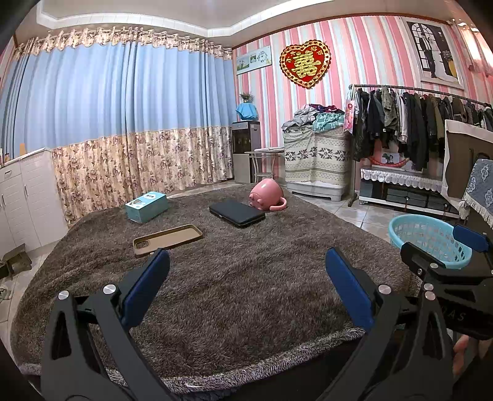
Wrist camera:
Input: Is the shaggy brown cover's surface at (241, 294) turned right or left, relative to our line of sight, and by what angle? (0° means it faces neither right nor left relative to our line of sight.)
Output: left by 5 degrees
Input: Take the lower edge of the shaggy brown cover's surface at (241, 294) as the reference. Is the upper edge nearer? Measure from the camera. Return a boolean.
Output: false
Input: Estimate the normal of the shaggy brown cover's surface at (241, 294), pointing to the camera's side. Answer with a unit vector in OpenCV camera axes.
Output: [-0.05, -0.95, -0.31]
